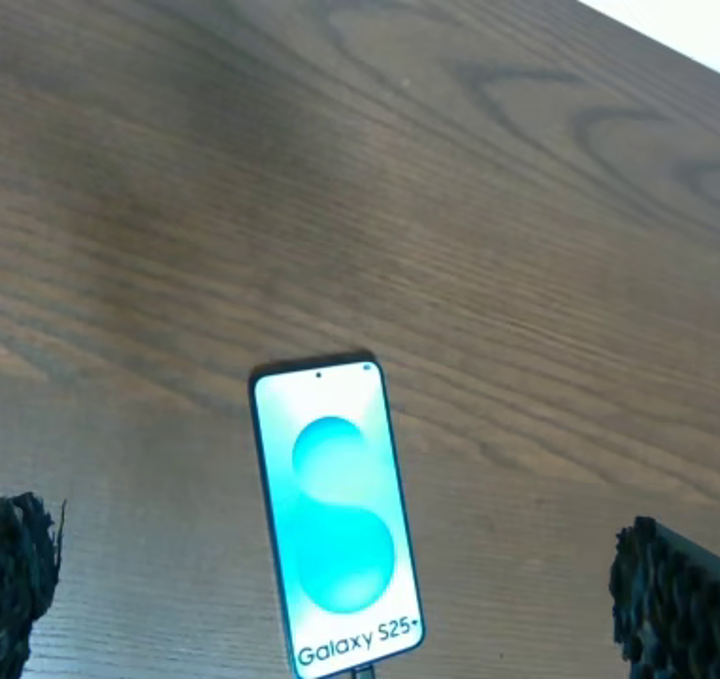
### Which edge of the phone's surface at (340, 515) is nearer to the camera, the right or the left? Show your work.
Normal (right, down, forward): (0.37, -0.14, -0.92)
Result: The left edge

